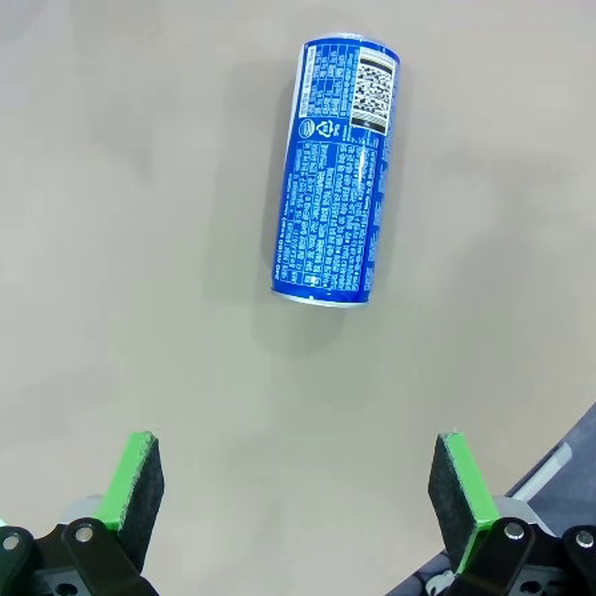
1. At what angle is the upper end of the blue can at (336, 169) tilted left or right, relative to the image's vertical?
6° right
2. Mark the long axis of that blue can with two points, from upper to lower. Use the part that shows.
(350, 34) and (320, 304)
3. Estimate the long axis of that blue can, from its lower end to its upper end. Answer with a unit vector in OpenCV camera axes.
x=0.11, y=-0.98, z=-0.16
